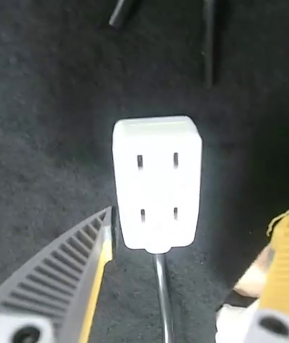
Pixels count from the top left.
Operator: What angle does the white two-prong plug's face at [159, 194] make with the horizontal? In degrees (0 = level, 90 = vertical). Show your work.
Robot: Normal (right, down, forward): [0.05, 0.45, -0.89]
Up: [0.04, 0.45, -0.89]
Result: 1°
